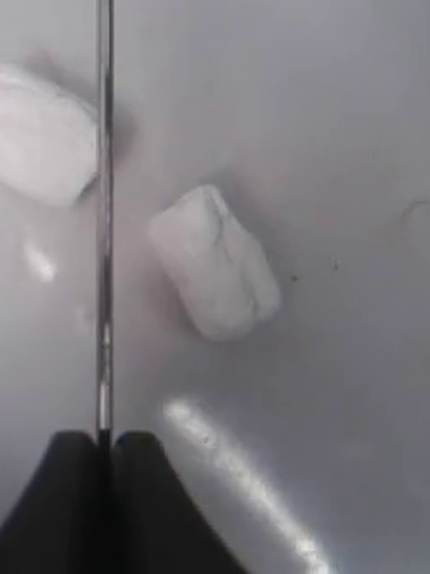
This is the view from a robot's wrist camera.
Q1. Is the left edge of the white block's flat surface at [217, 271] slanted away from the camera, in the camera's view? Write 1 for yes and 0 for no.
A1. 0

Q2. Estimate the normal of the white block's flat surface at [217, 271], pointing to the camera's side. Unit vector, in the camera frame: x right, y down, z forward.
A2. [0.43, -0.22, -0.87]

